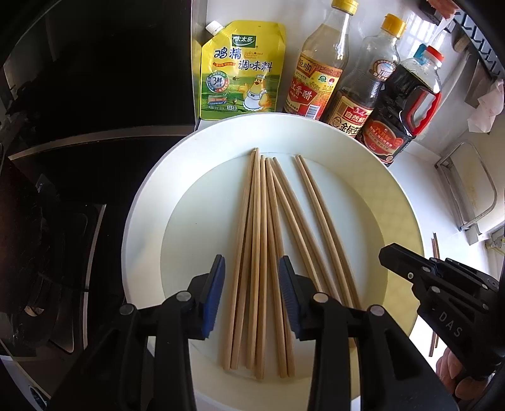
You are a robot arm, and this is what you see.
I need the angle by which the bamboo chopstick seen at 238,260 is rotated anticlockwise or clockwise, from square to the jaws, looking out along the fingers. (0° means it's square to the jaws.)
Clockwise by 7 deg.
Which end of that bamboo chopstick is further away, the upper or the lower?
Upper.
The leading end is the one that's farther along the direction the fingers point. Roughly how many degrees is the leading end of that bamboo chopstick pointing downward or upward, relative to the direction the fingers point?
Up by 48 deg.
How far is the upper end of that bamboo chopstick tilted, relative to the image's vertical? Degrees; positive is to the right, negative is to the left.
7
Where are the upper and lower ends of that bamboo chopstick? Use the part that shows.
252,148 and 226,370
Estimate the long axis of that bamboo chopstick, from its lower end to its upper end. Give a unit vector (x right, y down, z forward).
[0.09, -0.87, 0.48]
